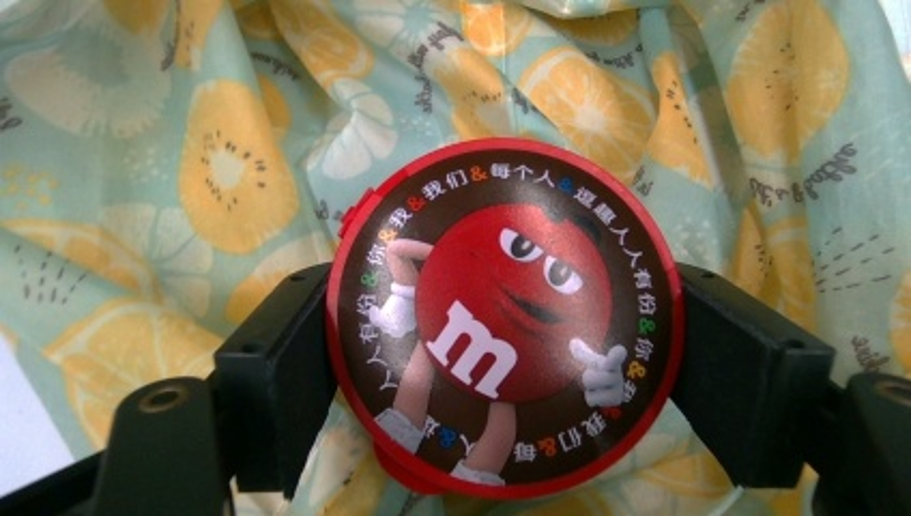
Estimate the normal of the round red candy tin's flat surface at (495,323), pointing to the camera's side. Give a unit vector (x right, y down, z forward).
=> x=0.02, y=-0.10, z=-1.00
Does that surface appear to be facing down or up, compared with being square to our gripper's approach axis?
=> up
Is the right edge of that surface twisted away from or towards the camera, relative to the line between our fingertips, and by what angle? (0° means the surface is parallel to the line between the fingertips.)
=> 0 degrees
